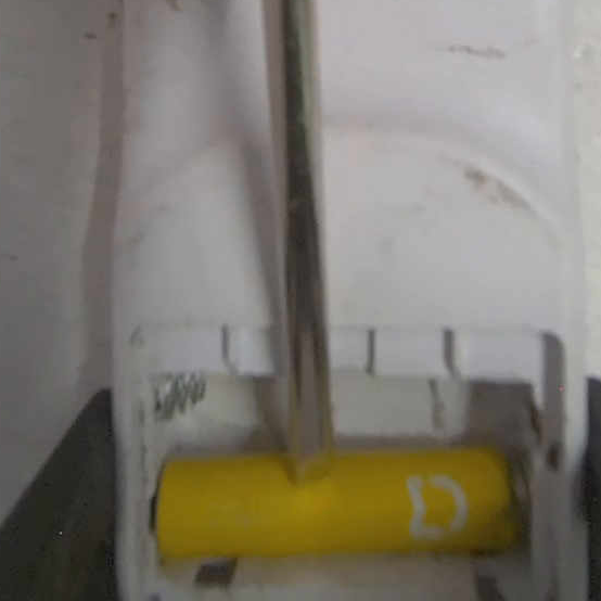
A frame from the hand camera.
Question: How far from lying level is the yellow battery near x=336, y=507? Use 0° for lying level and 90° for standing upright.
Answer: 5 deg

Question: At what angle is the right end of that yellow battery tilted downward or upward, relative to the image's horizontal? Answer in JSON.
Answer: {"direction": "up", "degrees": 1}

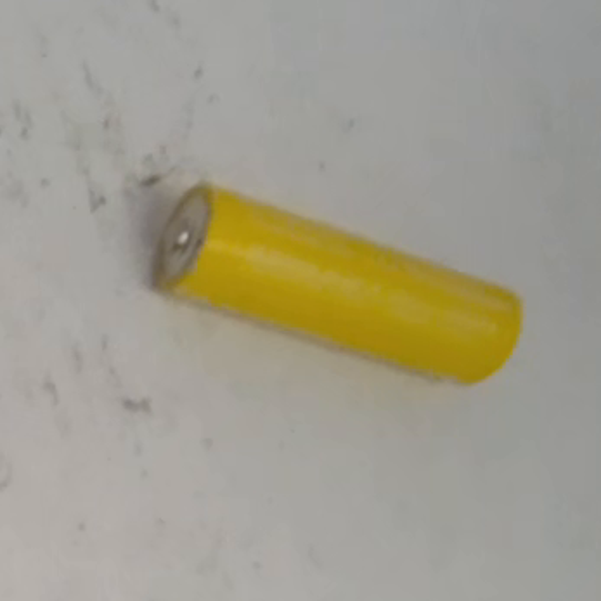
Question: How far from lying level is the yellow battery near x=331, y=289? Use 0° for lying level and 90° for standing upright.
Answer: 2 deg

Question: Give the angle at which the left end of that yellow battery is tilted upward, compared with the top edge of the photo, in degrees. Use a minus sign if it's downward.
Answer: 19

